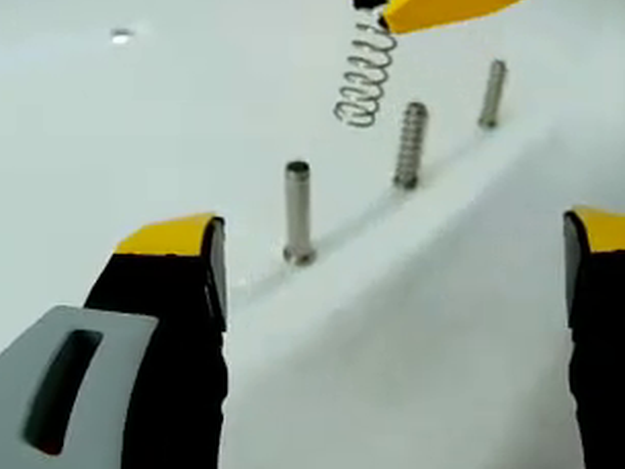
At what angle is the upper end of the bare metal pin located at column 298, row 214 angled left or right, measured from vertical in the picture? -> 2 deg left
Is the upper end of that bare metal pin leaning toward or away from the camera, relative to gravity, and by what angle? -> 1 deg toward
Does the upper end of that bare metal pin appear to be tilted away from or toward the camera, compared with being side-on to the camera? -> Toward
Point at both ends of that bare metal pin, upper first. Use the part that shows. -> column 296, row 162 and column 300, row 265
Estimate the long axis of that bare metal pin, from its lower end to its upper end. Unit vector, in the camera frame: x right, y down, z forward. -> [0.00, -0.71, -0.71]
